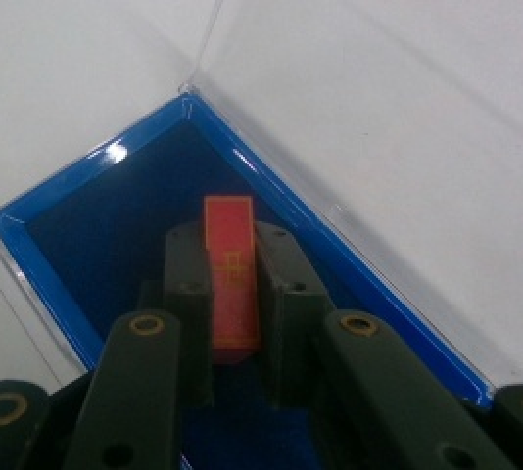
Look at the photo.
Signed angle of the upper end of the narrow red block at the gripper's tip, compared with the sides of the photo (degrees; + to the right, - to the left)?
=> -4
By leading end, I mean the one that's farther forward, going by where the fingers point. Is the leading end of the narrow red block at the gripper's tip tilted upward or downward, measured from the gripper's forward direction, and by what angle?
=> 49 degrees up
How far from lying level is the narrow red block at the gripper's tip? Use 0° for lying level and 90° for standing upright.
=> 1 degree
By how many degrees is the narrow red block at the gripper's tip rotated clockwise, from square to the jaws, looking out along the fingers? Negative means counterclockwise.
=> -2
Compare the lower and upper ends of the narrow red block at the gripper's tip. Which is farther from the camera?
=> upper
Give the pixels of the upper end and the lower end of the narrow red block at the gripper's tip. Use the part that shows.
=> (227, 195) and (237, 363)
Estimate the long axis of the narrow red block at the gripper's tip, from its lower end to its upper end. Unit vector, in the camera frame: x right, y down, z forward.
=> (-0.09, -0.92, 0.38)
